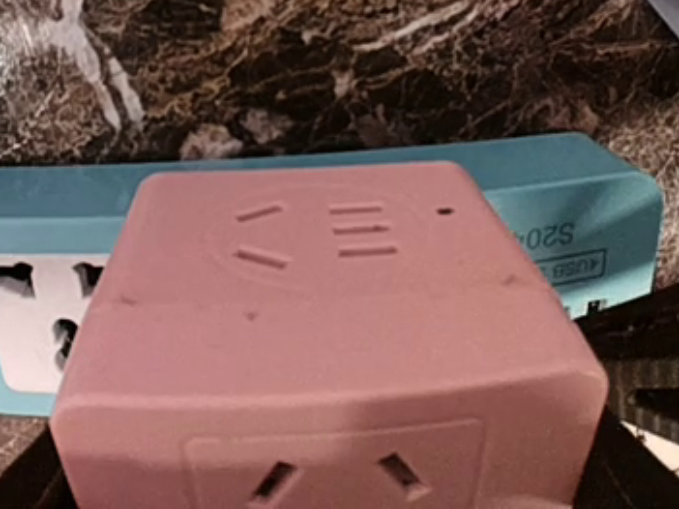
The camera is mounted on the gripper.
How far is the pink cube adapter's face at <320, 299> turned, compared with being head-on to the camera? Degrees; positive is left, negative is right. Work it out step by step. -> Normal (right, down, forward): [0.00, -0.86, -0.51]
Result: 1
